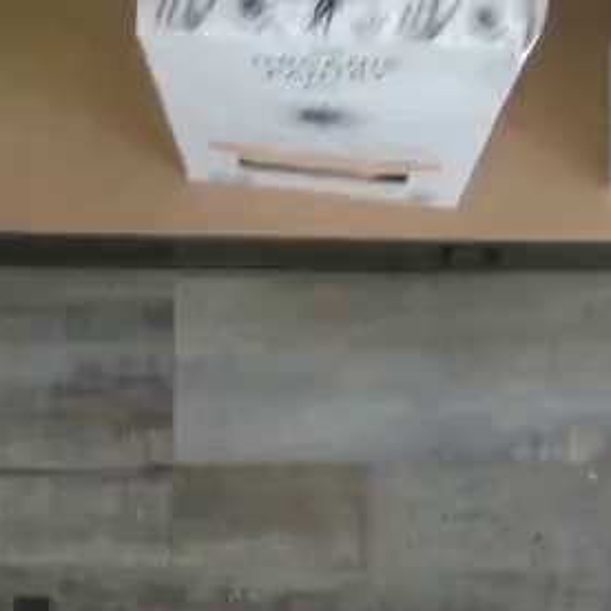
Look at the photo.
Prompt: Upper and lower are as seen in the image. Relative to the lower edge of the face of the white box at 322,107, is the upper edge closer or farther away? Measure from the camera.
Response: closer

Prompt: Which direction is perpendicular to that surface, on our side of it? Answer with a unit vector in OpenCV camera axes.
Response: (-0.09, 0.98, -0.18)

